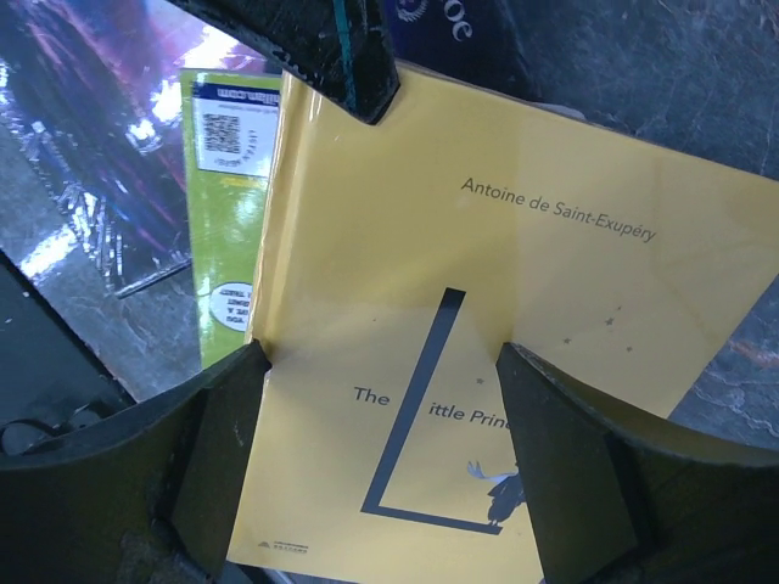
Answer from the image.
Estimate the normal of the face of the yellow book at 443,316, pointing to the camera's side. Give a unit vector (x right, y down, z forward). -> x=0.02, y=0.47, z=-0.88
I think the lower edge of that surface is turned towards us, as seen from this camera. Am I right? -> No.
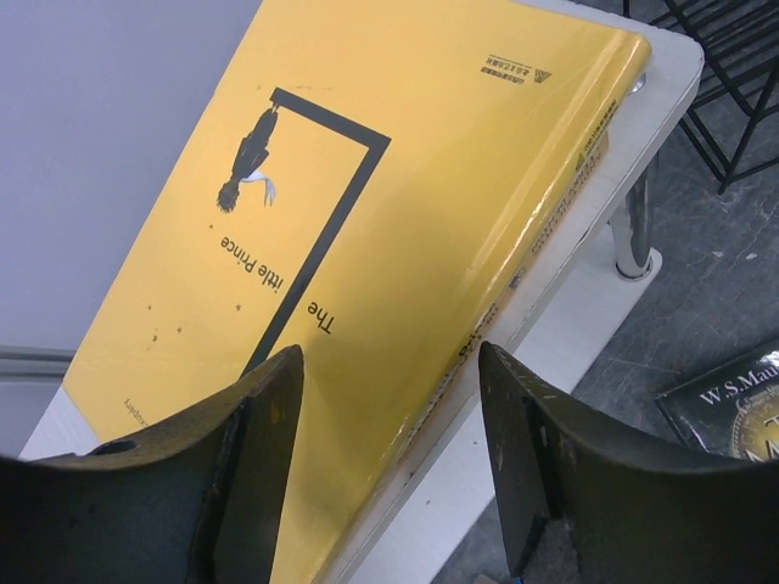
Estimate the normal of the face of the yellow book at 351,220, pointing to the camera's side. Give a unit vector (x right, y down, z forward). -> x=-0.44, y=-0.16, z=-0.88
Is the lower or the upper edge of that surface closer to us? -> Lower.
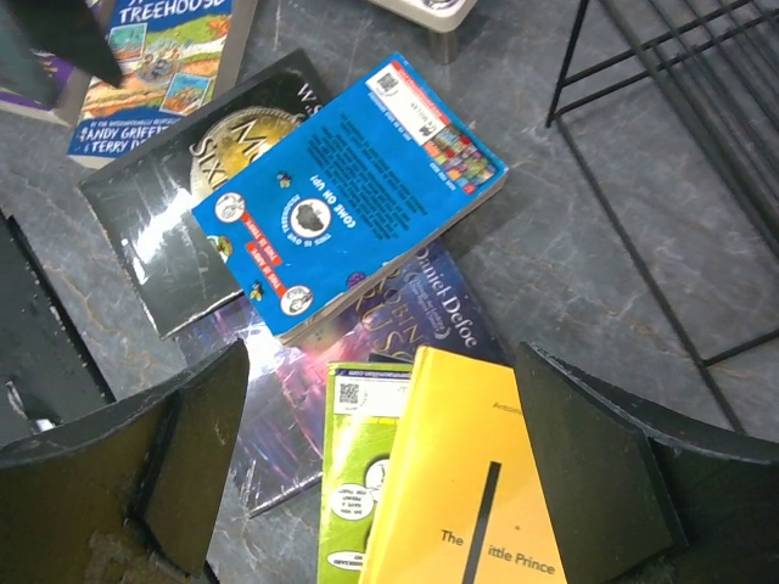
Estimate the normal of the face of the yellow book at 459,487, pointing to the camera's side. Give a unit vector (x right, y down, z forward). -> x=-0.13, y=-0.13, z=-0.98
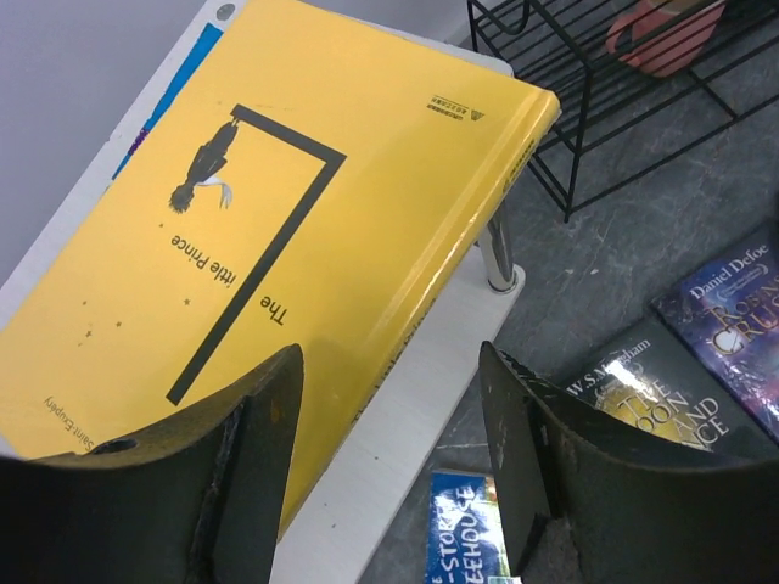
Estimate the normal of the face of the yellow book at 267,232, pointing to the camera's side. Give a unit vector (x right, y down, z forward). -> x=-0.25, y=-0.28, z=-0.93
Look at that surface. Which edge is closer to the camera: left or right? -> Right.
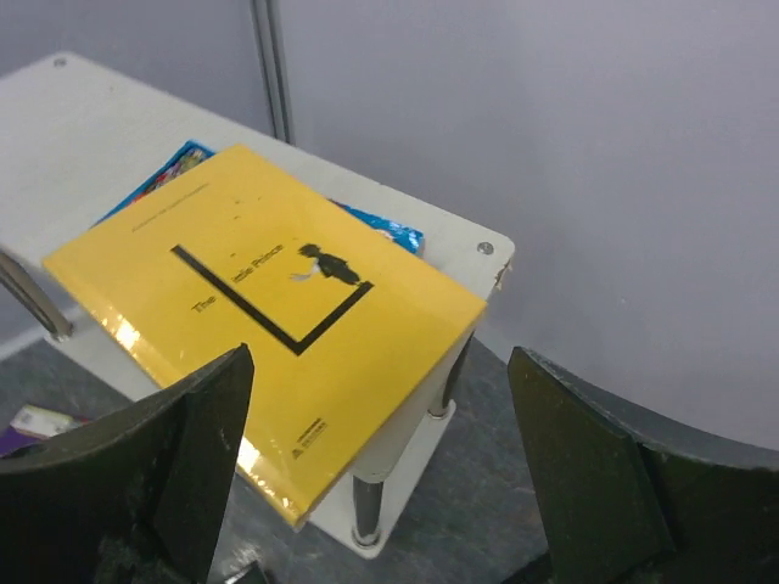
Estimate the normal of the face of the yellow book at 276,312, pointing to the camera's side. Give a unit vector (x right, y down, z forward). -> x=0.04, y=-0.59, z=-0.81
